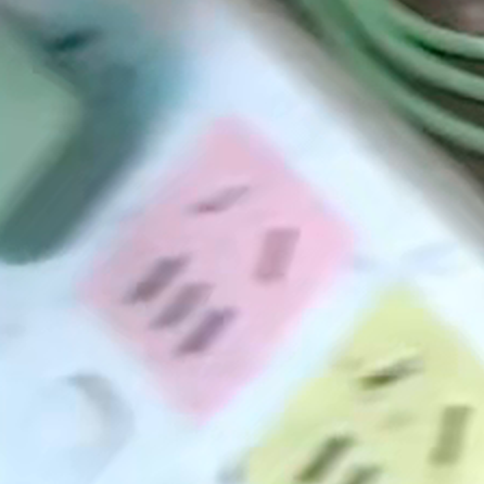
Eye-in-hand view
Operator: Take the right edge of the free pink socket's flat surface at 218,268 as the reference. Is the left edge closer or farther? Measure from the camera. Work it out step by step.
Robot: Normal (right, down, forward): x=-0.61, y=-0.26, z=-0.75
Result: farther
